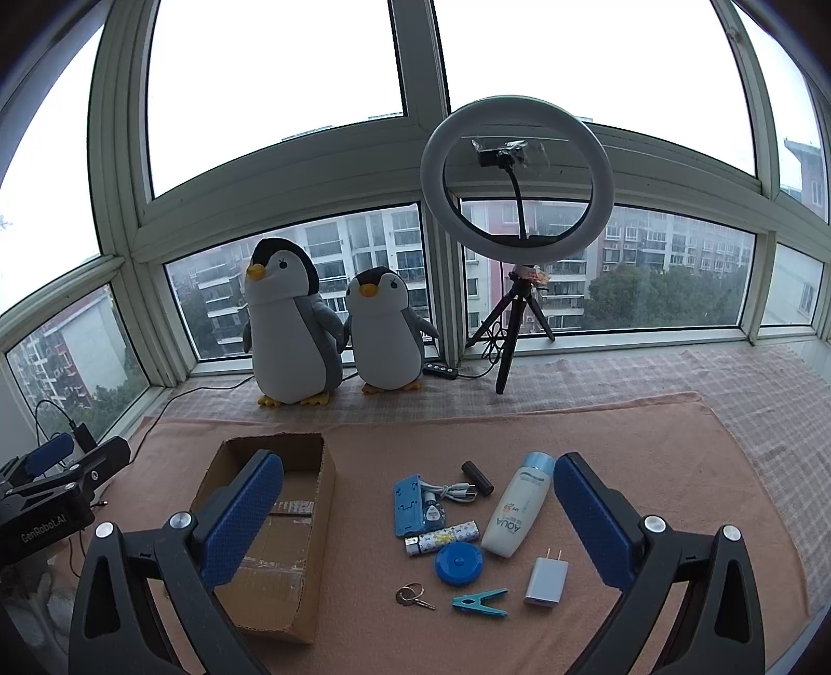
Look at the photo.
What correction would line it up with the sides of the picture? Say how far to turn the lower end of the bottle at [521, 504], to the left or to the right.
turn it to the right by 27°
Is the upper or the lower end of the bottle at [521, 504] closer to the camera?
the lower end
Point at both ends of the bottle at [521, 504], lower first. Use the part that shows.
[494, 553] and [545, 453]
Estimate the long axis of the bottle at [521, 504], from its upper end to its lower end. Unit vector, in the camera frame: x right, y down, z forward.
(-0.57, 0.49, -0.66)
